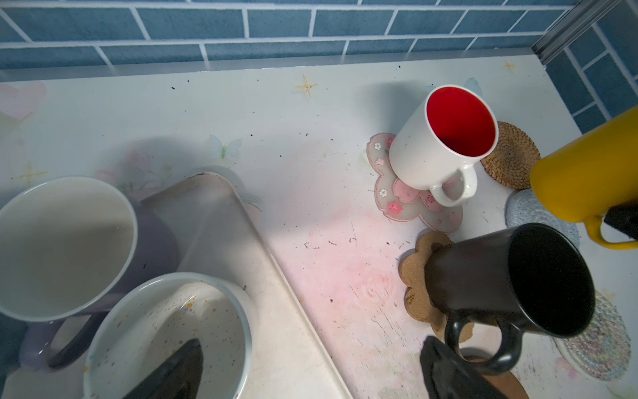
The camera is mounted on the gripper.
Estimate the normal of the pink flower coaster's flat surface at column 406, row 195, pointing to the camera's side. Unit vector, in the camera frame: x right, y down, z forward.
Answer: (0.19, -0.34, -0.92)
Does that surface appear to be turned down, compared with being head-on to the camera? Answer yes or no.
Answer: No.
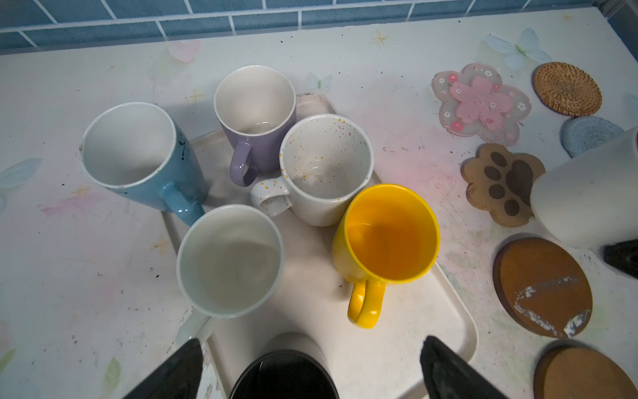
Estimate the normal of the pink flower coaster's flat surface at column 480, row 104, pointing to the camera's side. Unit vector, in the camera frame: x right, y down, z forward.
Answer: (0.07, -0.37, -0.93)
